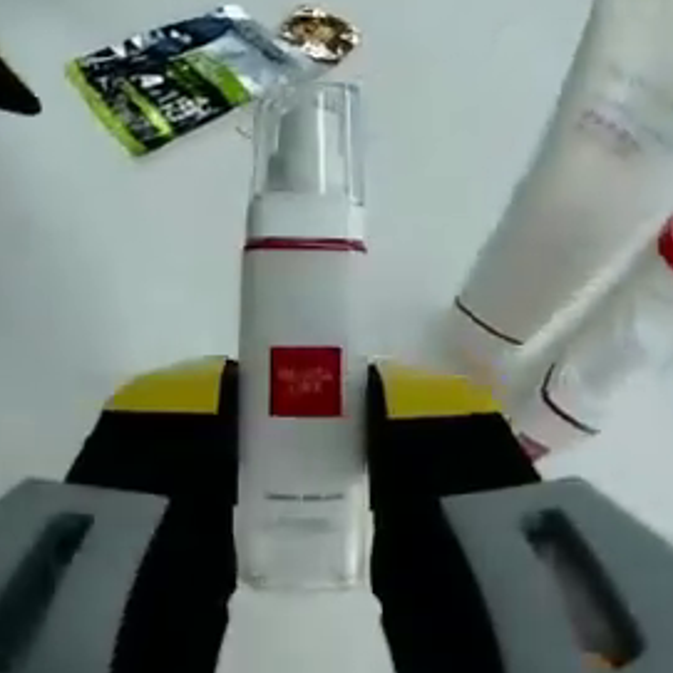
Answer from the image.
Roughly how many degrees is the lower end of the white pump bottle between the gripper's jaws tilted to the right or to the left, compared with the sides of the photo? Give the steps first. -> Ends: lower [301, 591]; upper [304, 75]
Result: 0°
